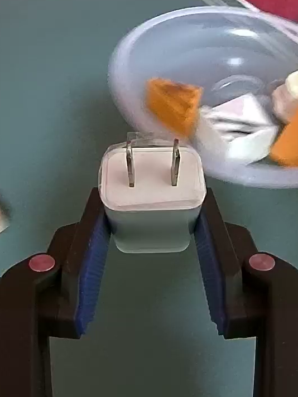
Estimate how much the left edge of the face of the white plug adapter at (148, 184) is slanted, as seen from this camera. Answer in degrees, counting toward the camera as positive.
-2
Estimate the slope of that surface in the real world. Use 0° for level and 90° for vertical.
13°
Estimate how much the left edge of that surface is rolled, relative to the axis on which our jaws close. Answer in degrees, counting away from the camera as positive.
2
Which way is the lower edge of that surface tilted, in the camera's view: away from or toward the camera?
toward
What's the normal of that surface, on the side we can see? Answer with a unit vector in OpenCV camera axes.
(-0.03, -0.34, -0.94)
